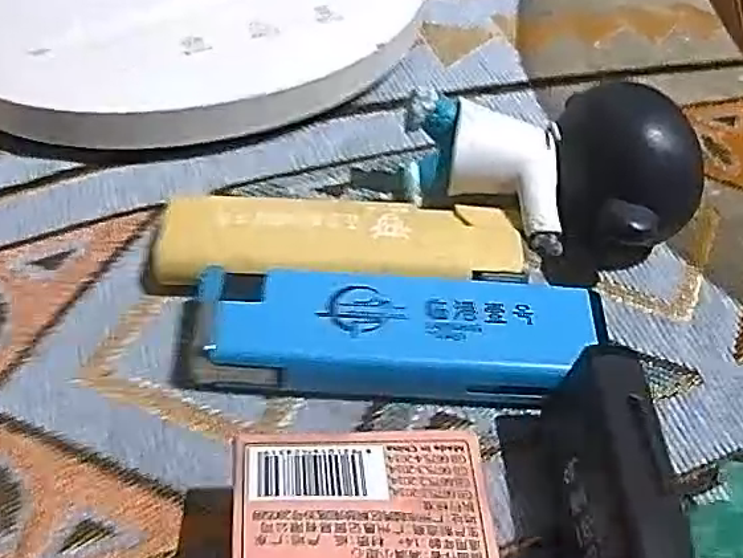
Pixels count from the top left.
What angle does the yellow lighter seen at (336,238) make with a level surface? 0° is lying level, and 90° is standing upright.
0°
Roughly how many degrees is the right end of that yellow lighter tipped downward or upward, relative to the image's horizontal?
2° down
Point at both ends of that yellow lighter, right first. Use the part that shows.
(526,248) and (146,232)
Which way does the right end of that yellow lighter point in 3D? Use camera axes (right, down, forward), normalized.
(1.00, 0.05, 0.03)
